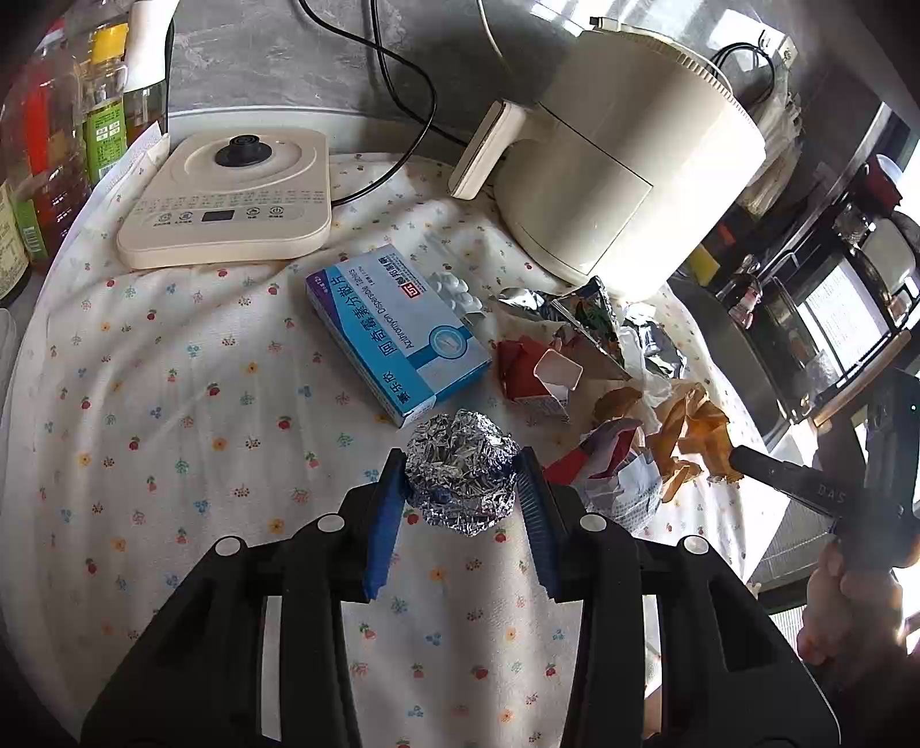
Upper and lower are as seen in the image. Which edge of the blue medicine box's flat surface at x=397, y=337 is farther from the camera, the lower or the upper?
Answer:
Upper.
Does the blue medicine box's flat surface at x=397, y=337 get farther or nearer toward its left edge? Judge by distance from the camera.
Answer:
Nearer.
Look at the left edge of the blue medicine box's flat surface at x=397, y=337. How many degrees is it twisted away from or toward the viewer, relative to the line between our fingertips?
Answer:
Toward by 16°.
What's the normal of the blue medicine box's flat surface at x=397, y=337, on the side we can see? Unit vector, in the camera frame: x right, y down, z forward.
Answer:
x=0.29, y=-0.45, z=-0.84
